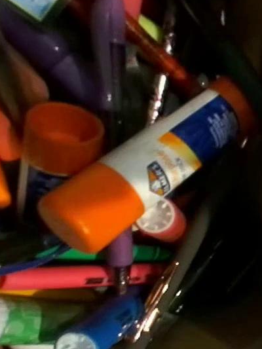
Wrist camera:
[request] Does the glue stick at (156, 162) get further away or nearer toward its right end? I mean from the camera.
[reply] Further away
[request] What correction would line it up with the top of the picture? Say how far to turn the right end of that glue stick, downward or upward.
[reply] Turn it down by 36 degrees
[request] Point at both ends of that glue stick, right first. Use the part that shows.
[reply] (245, 98) and (56, 235)
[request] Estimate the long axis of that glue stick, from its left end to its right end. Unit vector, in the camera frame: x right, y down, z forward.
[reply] [0.73, -0.59, 0.36]
